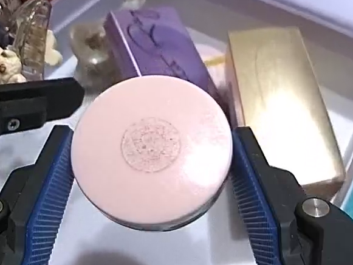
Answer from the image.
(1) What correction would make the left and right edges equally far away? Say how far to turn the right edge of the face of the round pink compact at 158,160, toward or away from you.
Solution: turn it 6 degrees away from me
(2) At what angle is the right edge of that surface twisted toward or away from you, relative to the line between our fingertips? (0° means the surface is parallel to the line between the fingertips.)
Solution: 7 degrees toward
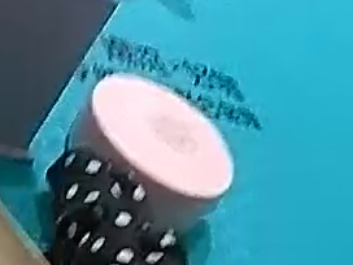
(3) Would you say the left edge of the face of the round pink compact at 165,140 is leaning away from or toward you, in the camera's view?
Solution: toward
